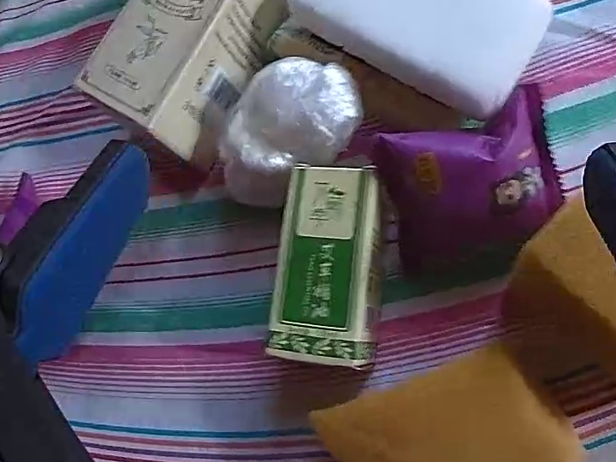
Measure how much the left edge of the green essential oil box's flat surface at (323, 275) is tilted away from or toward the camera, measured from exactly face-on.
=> 16 deg away
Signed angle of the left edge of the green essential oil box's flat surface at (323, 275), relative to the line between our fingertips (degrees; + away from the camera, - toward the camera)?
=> 12
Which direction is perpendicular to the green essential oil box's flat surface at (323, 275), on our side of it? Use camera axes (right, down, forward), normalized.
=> (-0.30, -0.20, -0.93)
